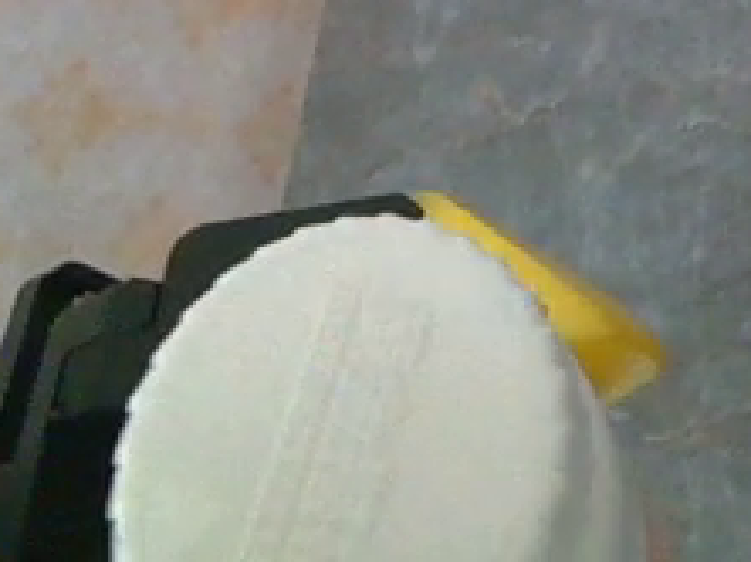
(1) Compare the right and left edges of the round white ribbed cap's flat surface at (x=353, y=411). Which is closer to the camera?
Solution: right
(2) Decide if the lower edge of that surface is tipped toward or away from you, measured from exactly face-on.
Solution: toward
